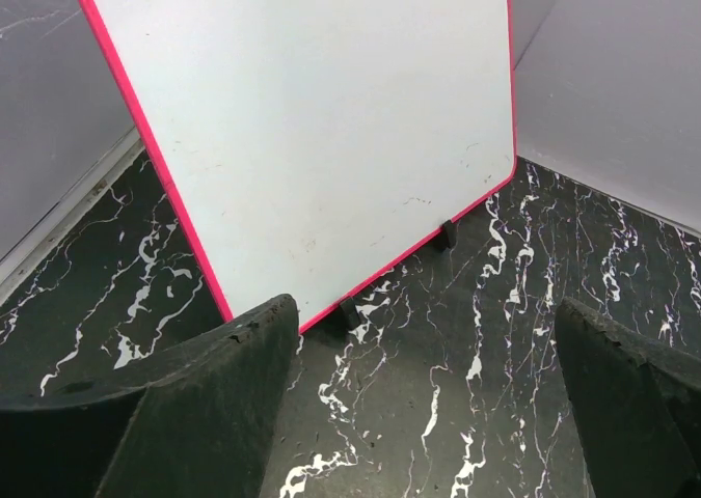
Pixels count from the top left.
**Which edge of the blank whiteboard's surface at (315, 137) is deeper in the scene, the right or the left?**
the right edge

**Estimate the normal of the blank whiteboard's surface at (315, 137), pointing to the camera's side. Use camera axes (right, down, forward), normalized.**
[0.67, 0.24, -0.70]

